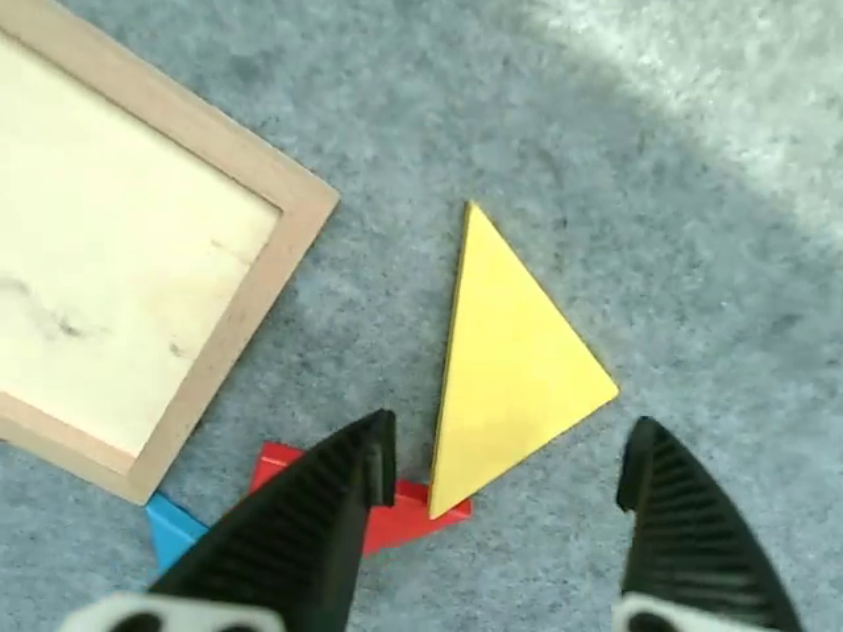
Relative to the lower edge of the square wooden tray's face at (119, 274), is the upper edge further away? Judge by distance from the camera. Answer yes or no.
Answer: no
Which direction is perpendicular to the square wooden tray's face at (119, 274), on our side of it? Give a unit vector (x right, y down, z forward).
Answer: [-0.06, 0.41, -0.91]
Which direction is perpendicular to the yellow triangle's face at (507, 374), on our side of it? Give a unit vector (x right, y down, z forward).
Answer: [-0.01, 0.38, -0.93]
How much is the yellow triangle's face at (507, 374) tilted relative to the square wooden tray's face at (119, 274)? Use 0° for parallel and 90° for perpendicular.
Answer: 4 degrees
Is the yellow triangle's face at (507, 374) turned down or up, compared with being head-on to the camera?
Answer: down
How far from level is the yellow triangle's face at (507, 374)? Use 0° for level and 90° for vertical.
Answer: 3 degrees
